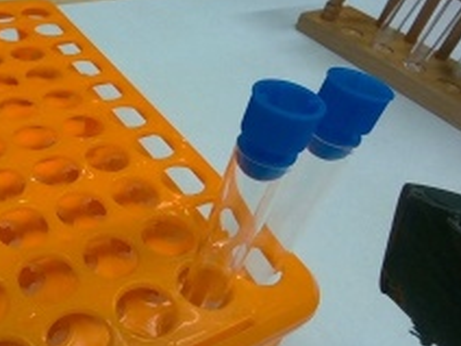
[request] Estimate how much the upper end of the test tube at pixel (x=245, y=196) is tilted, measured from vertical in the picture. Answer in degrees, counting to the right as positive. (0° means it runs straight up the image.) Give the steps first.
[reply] Ends: upper (x=293, y=84); lower (x=198, y=305)
Result: 23
